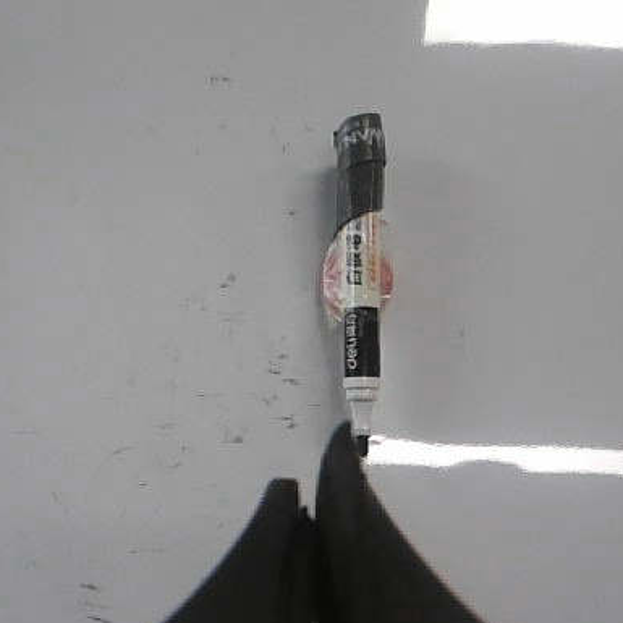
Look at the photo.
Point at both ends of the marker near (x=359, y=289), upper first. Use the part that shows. (x=358, y=114) and (x=361, y=457)
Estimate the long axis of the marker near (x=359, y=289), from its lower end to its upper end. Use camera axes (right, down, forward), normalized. [0.00, -0.99, 0.16]
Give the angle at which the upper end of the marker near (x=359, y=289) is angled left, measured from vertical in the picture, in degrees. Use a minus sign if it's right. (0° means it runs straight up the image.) 0
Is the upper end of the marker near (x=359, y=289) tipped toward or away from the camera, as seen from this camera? Away.
